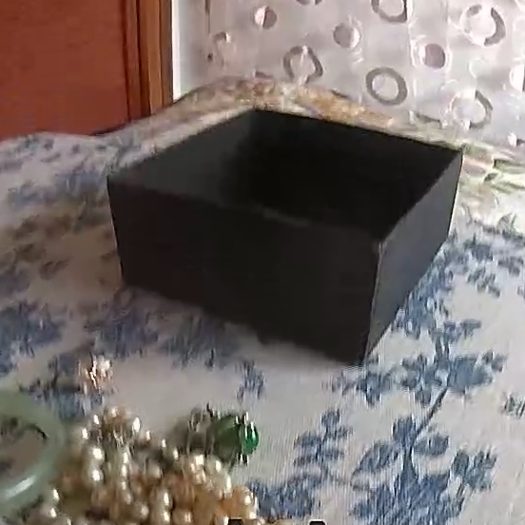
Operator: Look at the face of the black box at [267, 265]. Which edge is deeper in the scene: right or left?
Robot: left
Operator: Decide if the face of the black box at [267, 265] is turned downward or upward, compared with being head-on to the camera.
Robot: down
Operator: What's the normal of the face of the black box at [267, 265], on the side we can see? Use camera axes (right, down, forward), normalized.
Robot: (-0.50, 0.45, -0.74)
